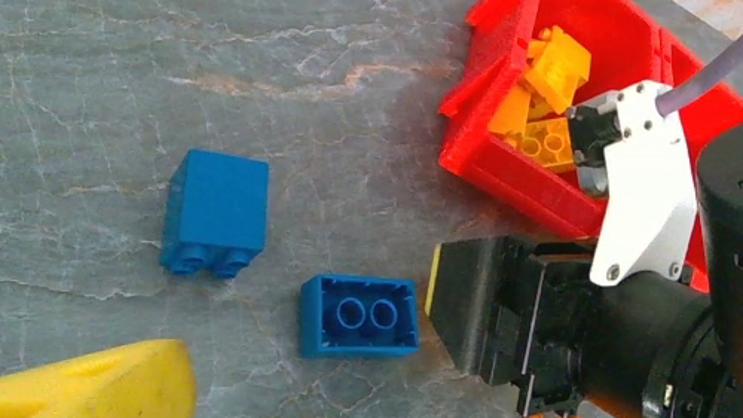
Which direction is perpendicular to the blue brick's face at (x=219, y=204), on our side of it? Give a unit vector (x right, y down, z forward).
(0.47, -0.35, -0.81)
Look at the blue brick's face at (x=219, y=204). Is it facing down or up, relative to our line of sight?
up
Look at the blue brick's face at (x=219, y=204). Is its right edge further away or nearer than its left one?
further away
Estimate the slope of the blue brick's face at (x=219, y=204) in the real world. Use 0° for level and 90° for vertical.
0°
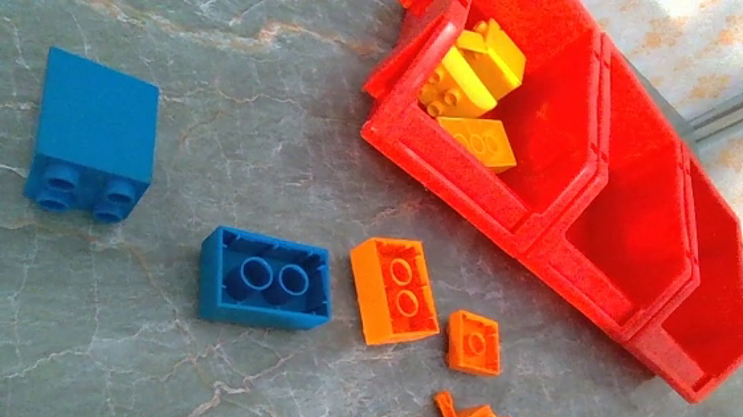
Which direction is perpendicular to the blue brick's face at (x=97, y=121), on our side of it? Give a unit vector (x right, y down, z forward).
(0.60, -0.39, -0.70)
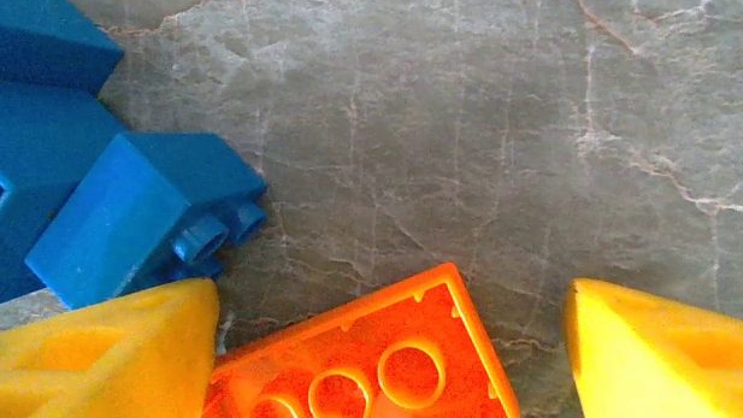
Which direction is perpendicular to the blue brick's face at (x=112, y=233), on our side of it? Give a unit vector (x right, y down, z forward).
(-0.19, 0.16, -0.97)
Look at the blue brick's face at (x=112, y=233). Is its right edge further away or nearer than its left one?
nearer
